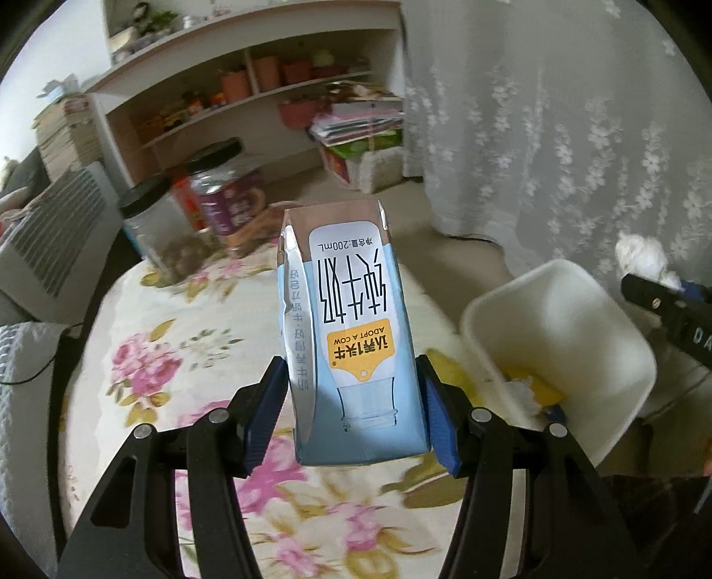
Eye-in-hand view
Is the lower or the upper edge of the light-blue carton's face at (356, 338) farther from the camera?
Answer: The upper edge
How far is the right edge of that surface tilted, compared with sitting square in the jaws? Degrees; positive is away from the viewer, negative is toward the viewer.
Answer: -8
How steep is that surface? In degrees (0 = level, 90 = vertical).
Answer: 21°
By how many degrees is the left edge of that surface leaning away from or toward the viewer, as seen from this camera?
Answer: 6° away from the viewer
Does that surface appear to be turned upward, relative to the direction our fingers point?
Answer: Yes
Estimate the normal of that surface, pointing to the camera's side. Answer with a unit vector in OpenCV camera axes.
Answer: x=-0.10, y=-0.35, z=-0.93
